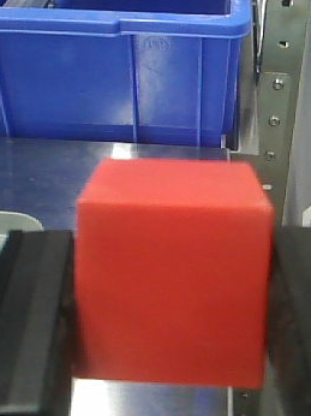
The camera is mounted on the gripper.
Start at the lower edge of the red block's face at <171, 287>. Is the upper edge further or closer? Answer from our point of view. Closer
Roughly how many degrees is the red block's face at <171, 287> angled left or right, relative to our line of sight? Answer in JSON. {"direction": "right", "degrees": 2}
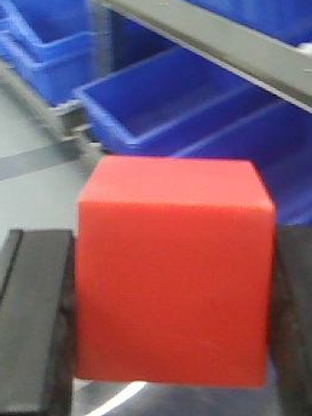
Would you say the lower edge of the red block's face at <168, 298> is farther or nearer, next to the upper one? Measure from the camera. Farther
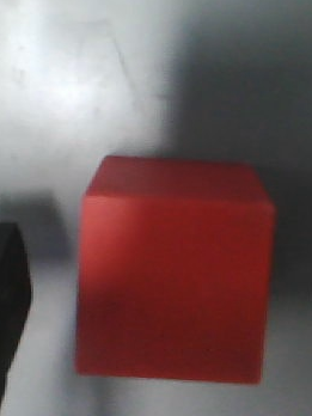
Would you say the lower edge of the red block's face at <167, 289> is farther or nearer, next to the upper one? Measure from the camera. Farther
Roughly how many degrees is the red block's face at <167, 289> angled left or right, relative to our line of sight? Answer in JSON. {"direction": "left", "degrees": 1}
